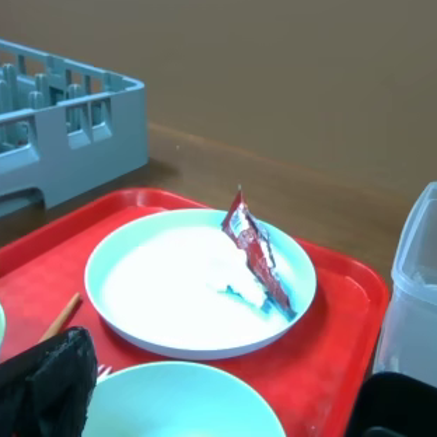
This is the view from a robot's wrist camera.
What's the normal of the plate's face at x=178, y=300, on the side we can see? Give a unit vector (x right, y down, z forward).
(0.06, -0.86, -0.51)
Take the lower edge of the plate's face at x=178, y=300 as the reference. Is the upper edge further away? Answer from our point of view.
yes
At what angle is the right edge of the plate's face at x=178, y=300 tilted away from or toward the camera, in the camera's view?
0°
